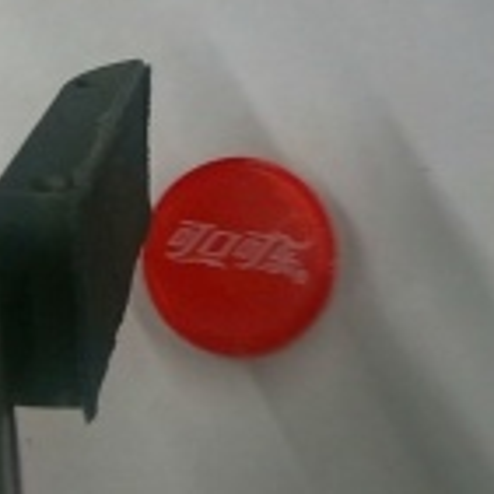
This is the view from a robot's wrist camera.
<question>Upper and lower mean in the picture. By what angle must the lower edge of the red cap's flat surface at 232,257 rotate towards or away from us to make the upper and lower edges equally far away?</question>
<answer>Turn it 1° away from us</answer>
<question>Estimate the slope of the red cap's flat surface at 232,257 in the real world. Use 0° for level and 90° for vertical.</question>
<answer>5°</answer>
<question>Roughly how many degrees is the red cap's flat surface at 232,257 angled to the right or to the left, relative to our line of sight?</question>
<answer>3° left</answer>
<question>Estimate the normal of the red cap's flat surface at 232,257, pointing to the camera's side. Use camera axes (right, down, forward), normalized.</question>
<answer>[-0.03, -0.03, -1.00]</answer>
